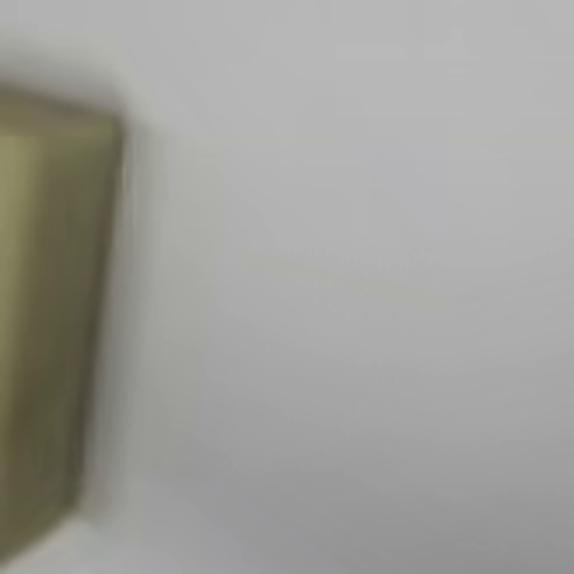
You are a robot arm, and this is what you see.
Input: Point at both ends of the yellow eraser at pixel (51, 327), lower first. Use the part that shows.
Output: (35, 561) and (67, 94)
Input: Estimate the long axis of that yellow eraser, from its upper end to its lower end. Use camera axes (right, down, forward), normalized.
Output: [-0.10, 0.95, 0.30]
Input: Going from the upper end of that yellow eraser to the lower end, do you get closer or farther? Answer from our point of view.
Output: farther
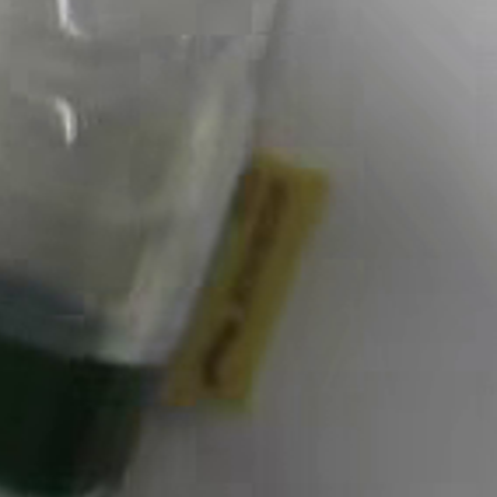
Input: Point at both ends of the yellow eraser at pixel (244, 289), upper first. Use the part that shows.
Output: (293, 162) and (196, 414)
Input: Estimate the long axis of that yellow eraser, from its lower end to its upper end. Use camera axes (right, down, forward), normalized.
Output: [0.34, -0.94, -0.06]
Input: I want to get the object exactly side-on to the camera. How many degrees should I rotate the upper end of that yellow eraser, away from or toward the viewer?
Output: turn it 4° away from the viewer
